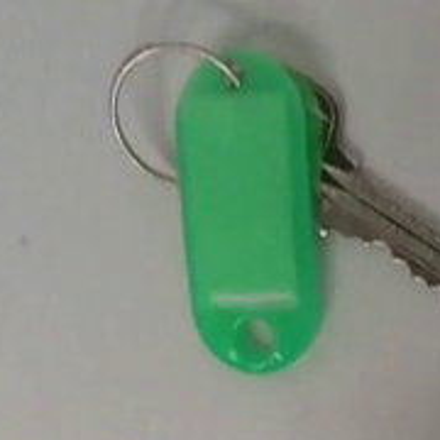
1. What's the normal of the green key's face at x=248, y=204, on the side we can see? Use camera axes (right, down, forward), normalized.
(-0.43, 0.08, -0.90)
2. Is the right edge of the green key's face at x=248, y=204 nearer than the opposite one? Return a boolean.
true
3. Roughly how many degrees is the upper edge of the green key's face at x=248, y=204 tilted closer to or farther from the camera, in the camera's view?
4° closer to the camera
